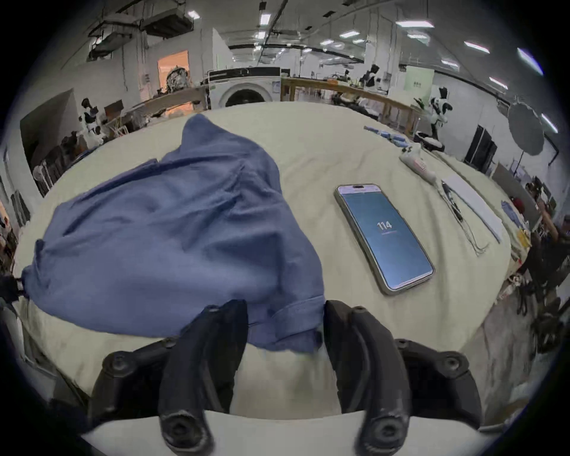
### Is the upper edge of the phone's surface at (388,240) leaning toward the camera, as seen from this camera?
No.

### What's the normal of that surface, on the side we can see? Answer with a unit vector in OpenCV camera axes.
(0.00, -0.65, -0.76)

